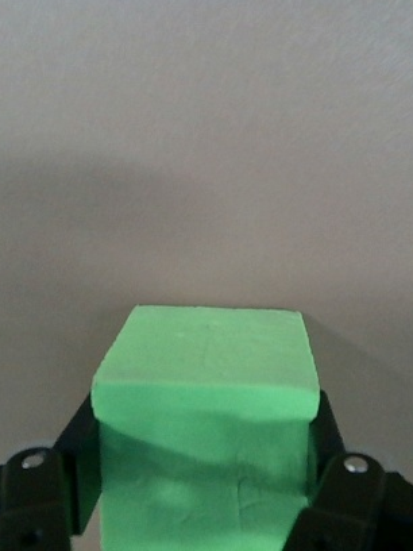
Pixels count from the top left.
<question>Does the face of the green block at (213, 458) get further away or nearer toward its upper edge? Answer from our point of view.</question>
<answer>Nearer.</answer>
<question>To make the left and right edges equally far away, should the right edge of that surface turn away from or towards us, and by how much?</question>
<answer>Turn it away from us by 2 deg.</answer>
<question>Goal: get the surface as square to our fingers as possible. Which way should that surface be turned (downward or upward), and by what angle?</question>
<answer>Turn it upward by 2 deg.</answer>
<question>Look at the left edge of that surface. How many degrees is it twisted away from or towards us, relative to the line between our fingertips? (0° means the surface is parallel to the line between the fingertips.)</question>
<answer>Towards us by 1 deg.</answer>
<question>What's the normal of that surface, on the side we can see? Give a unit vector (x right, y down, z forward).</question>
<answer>[-0.05, 0.20, -0.98]</answer>
